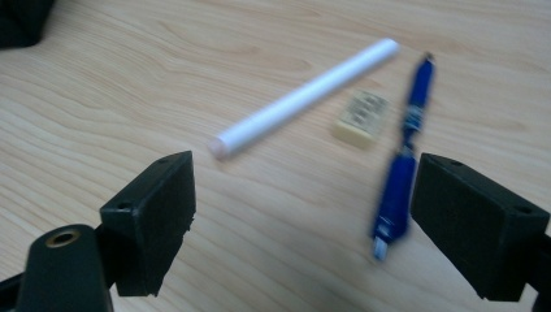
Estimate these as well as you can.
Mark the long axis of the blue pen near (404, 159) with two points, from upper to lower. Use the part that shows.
(426, 53) and (382, 260)
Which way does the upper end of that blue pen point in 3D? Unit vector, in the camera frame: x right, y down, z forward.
(0.40, -0.77, 0.50)
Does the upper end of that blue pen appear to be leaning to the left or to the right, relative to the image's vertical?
to the right
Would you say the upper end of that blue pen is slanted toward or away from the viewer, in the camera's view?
away from the viewer
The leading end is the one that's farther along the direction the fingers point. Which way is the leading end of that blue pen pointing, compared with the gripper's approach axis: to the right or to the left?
to the right
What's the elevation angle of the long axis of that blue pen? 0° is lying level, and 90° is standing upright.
1°
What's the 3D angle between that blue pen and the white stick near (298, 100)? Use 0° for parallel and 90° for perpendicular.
30°
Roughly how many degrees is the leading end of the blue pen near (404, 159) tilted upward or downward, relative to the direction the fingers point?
upward by 40°
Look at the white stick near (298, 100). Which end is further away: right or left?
the right end
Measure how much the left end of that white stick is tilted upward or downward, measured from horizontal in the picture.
downward by 31°
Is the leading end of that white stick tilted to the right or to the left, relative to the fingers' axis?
to the right
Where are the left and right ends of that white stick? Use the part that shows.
(212, 152) and (396, 41)
